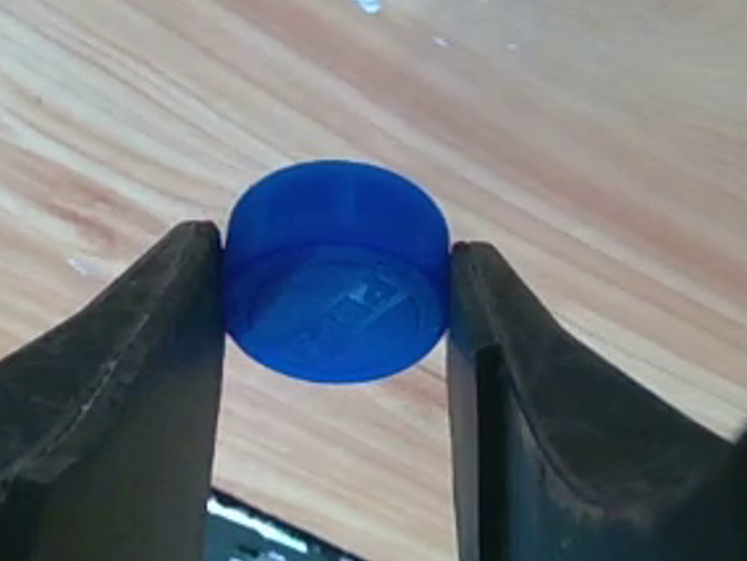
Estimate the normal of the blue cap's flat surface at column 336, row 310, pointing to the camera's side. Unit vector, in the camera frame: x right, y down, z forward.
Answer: x=0.00, y=0.68, z=-0.73
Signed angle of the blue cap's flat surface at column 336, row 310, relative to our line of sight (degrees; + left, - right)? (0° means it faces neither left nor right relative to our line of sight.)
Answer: 2
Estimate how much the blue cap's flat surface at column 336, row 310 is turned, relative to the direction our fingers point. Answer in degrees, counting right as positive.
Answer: 1
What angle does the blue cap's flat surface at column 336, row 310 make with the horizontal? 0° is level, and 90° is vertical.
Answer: 9°
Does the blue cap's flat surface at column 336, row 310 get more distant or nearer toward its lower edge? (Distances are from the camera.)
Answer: more distant
